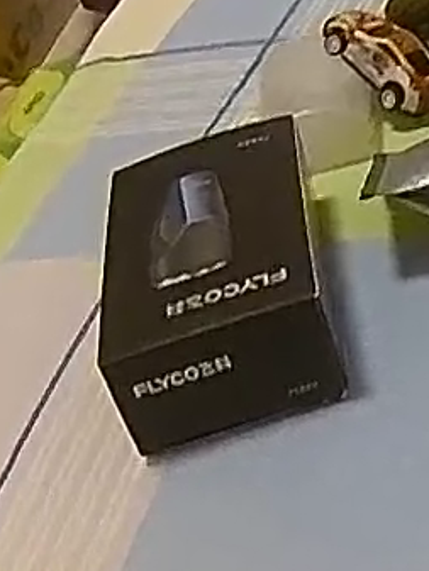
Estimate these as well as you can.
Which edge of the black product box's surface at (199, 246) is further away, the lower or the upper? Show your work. Normal (right, down, forward): x=-0.31, y=-0.76, z=-0.57
Result: Upper.
